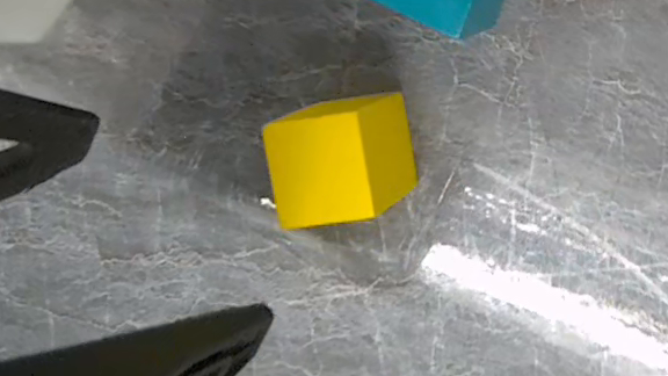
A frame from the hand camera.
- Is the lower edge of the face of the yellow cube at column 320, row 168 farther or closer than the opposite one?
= farther
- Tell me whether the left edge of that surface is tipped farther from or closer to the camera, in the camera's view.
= farther from the camera
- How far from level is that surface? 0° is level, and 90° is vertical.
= 2 deg
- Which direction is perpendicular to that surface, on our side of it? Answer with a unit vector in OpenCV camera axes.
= (-0.49, 0.26, -0.83)
